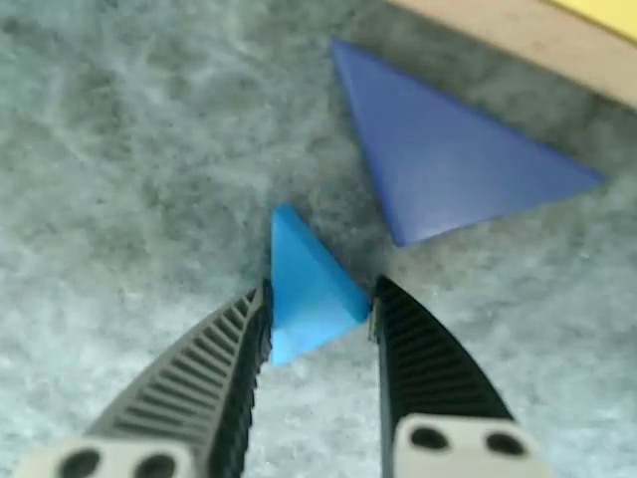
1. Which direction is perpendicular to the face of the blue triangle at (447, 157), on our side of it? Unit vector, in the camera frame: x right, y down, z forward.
(0.02, 0.46, -0.89)
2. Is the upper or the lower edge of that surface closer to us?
upper
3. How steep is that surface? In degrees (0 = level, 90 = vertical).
3°
